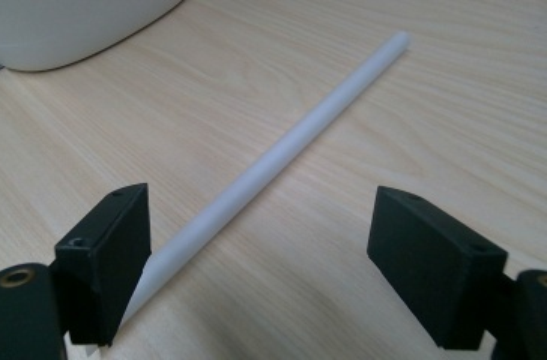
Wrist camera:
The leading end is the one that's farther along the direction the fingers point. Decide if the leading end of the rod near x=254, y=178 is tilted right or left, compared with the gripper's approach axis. right
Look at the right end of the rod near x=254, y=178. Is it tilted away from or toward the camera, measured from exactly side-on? away from the camera
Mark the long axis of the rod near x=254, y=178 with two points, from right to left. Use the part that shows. x=407, y=35 and x=112, y=312
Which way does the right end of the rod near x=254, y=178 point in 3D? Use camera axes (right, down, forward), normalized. [0.63, -0.62, 0.46]
